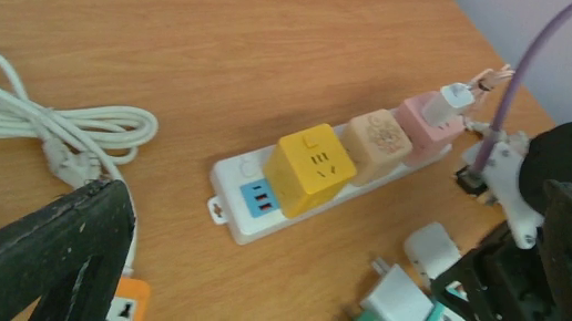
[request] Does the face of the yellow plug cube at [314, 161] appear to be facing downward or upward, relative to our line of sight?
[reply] up
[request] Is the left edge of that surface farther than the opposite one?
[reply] no
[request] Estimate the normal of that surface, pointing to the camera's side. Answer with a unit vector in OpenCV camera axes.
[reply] [0.31, -0.43, -0.85]
